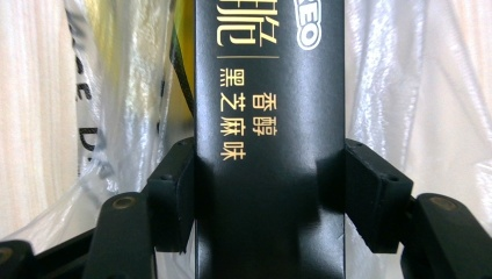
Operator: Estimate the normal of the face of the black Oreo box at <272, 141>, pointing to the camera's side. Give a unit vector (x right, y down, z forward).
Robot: x=0.03, y=0.00, z=-1.00
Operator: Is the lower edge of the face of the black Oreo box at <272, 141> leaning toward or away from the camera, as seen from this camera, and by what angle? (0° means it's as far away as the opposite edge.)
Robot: away by 1 degree
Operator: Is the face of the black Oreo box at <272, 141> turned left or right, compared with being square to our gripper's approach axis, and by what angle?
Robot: right by 1 degree
